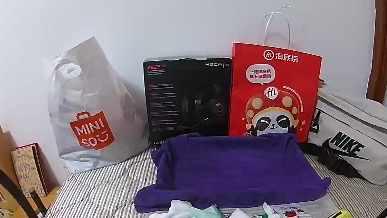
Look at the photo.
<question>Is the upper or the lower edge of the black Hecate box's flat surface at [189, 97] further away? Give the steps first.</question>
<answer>Normal (right, down, forward): (0.01, 0.31, -0.95)
Result: the lower edge</answer>
